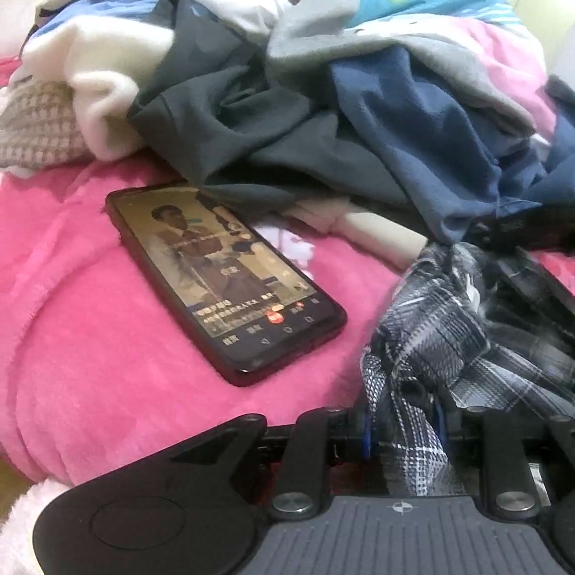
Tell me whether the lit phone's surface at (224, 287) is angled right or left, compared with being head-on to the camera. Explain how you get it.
Normal (right, down, forward): (0.24, -0.75, -0.61)
Result: right
